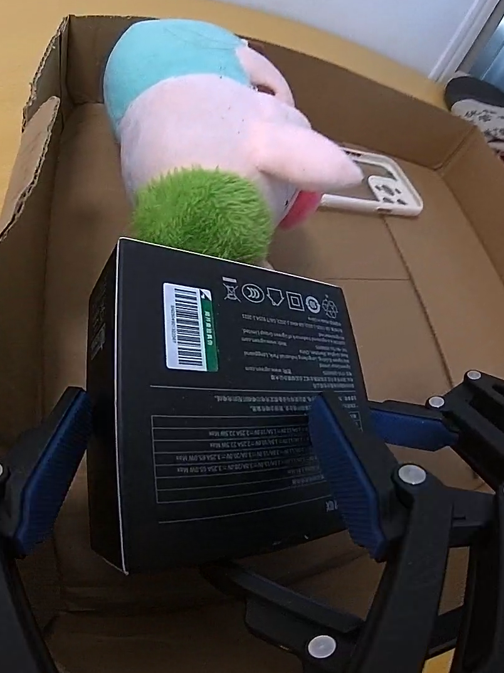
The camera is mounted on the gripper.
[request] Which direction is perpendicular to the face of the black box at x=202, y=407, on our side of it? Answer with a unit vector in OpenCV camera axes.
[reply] x=0.53, y=-0.31, z=-0.79
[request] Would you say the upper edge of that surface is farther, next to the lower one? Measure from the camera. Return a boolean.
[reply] True
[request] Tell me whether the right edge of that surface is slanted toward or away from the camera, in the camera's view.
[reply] Away.
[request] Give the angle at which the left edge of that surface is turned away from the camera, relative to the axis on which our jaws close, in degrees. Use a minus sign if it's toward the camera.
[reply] -24
